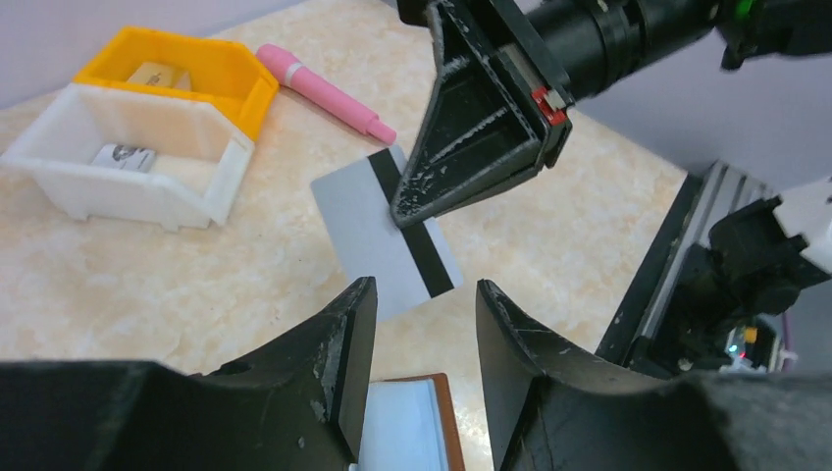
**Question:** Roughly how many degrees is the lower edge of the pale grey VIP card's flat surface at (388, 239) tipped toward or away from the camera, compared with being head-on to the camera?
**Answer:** 14 degrees toward

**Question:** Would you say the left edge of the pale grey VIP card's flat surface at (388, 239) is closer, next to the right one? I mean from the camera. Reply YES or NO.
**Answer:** NO

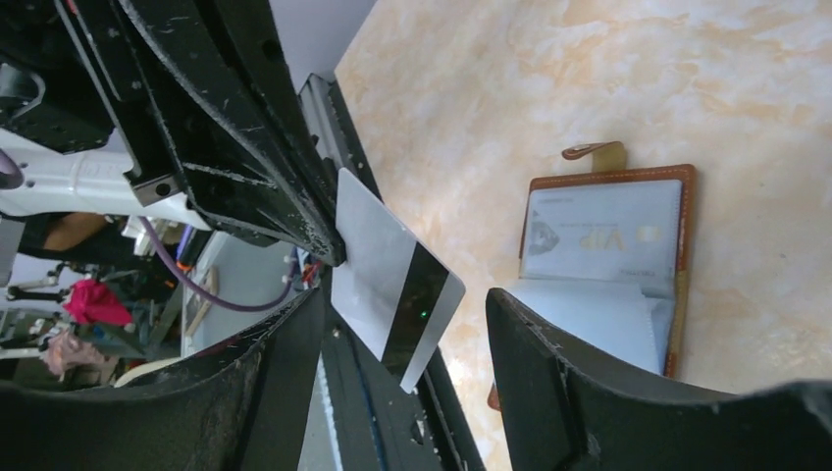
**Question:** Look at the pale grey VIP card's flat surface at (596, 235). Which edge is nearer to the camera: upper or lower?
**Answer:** lower

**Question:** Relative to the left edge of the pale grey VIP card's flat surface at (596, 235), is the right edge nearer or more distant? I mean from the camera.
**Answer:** nearer

